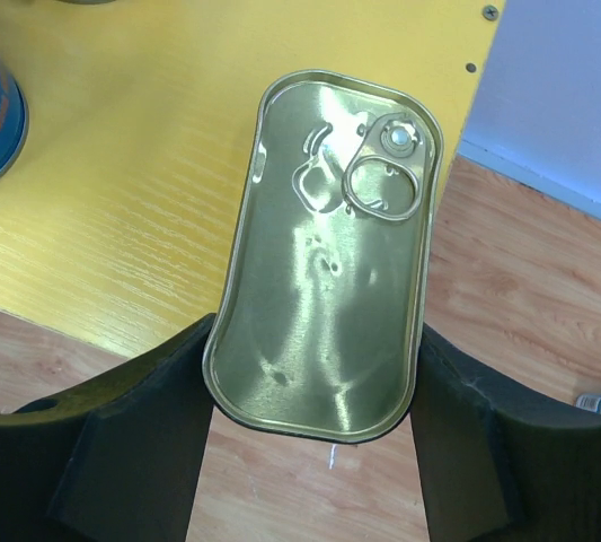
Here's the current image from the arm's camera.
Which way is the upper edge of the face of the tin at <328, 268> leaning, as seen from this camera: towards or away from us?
away
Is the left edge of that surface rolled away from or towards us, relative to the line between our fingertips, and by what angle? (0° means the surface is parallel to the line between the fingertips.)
towards by 4 deg
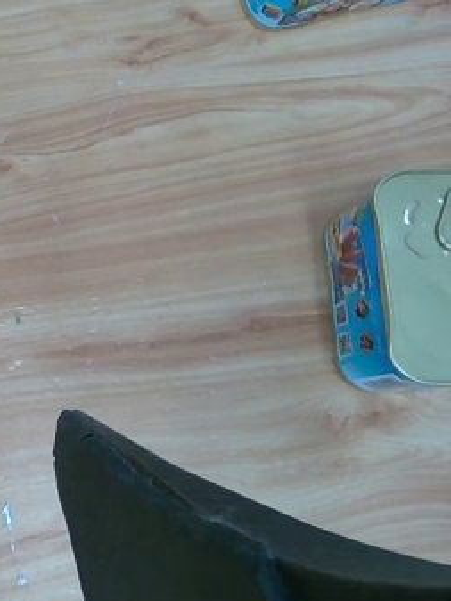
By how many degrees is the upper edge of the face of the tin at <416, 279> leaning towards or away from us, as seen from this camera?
away by 17 deg
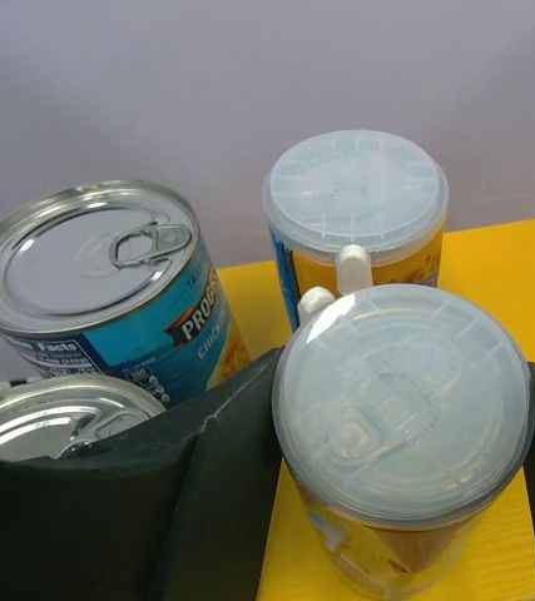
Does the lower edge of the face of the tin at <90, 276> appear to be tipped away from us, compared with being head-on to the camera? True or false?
false
